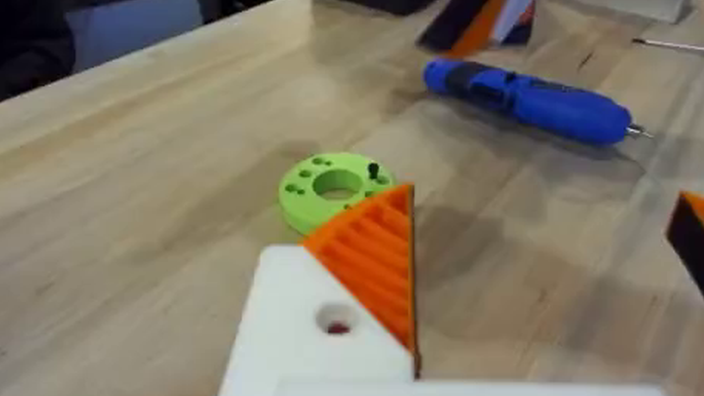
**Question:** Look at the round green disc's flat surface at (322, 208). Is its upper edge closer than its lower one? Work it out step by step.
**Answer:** Normal (right, down, forward): x=-0.04, y=-0.76, z=-0.65
Result: No

